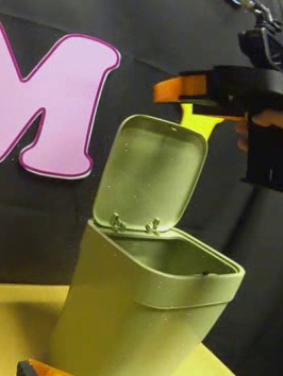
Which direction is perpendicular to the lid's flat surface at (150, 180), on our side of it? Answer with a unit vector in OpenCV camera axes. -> x=0.57, y=0.33, z=-0.75
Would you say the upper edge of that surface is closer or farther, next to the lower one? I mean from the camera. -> closer
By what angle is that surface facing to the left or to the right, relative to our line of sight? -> 39 degrees right
